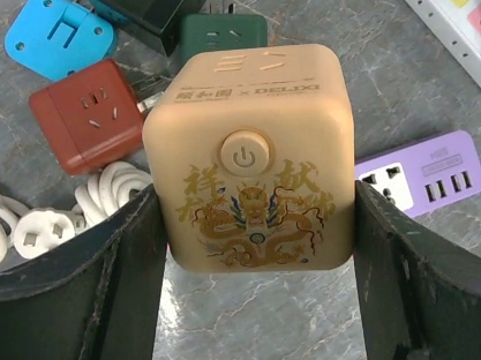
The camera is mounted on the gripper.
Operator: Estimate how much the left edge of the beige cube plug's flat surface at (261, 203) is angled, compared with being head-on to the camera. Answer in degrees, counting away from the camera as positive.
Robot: 6
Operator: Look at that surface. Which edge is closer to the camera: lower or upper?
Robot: the upper edge
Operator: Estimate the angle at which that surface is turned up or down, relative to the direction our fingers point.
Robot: 27 deg up
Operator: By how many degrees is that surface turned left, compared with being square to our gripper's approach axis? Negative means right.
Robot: 5
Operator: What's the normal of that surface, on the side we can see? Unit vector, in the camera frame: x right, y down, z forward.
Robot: x=-0.13, y=0.49, z=-0.86
